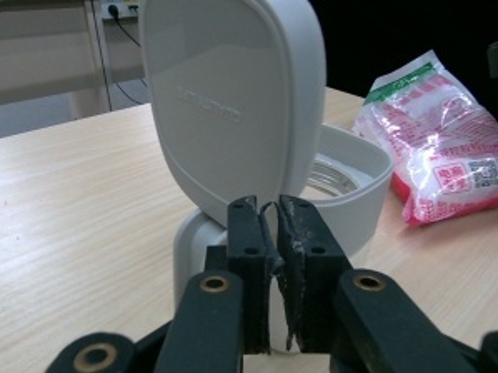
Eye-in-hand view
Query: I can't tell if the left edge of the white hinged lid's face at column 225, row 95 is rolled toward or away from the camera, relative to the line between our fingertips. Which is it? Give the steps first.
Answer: Normal (right, down, forward): x=-0.71, y=0.39, z=-0.59
Line between the fingertips: x=1.00, y=0.00, z=0.03
Result: Away from the camera.
